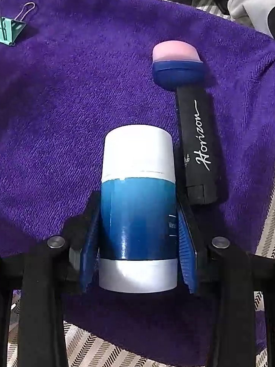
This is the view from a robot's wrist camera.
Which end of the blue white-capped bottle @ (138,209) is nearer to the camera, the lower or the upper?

The lower end

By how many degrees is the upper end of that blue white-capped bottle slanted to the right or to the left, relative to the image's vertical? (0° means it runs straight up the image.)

1° to the left

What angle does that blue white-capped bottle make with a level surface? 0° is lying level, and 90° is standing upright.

2°

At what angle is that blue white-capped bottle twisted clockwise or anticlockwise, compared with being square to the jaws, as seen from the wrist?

2° anticlockwise

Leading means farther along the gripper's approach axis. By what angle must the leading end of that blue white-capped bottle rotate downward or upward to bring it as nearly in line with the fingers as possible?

Turn it 47° downward

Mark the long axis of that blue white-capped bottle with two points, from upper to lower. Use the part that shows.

(137,125) and (140,293)

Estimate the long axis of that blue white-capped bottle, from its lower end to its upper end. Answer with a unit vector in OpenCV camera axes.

(-0.02, -0.96, 0.29)

